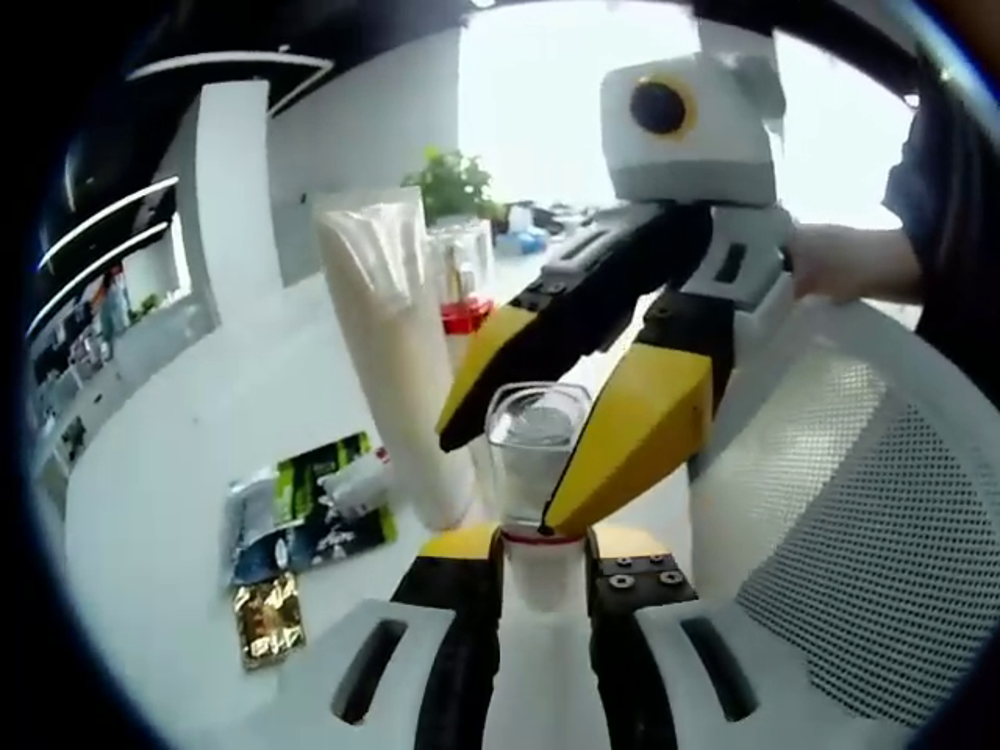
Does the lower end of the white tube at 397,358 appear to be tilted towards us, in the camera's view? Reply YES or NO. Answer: NO
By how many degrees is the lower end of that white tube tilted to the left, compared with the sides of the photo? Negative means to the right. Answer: -13
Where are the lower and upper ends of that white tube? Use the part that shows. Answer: 447,527 and 371,185
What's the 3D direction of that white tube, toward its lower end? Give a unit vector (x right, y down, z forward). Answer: [0.09, 0.89, 0.45]
